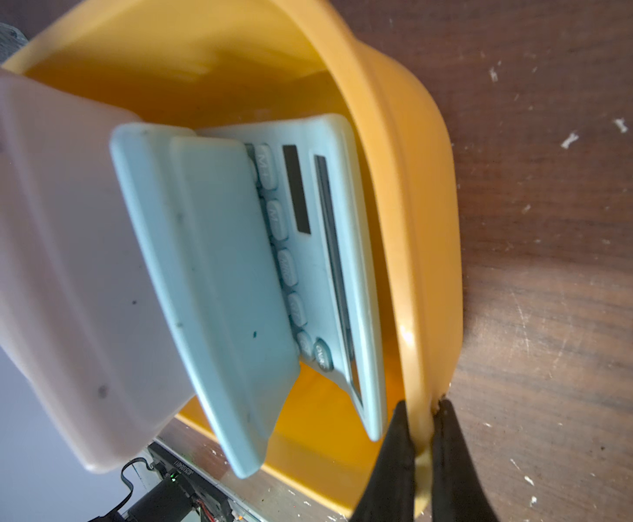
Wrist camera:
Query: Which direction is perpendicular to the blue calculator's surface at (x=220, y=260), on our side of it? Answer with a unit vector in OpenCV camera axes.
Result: x=0.91, y=-0.04, z=-0.40
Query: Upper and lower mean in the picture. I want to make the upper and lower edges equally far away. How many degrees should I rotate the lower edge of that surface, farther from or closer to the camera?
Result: Turn it farther from the camera by 4°
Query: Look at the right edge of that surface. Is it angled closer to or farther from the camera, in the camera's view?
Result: Farther from the camera
